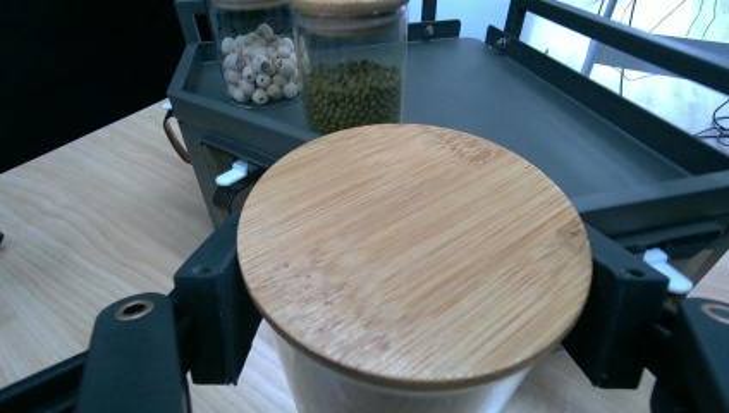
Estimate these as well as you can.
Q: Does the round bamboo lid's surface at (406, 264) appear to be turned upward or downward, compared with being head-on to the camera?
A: up
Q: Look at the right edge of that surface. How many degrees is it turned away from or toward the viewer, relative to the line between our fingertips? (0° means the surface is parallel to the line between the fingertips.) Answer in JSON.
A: {"direction": "none", "degrees": 0}
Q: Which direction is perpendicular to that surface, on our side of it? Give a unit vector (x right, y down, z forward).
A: [0.01, -0.72, -0.70]
